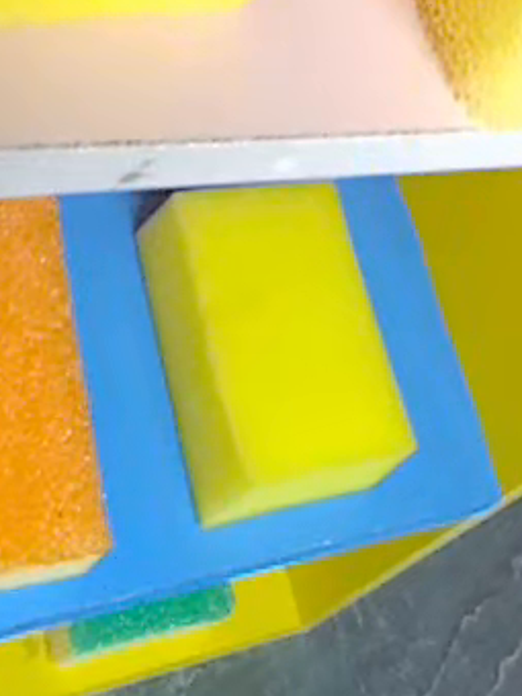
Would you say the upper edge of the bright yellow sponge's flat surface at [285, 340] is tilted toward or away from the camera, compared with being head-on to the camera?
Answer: away
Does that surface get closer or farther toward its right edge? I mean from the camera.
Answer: farther
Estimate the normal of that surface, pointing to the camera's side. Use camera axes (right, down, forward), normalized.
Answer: (0.52, -0.36, -0.78)
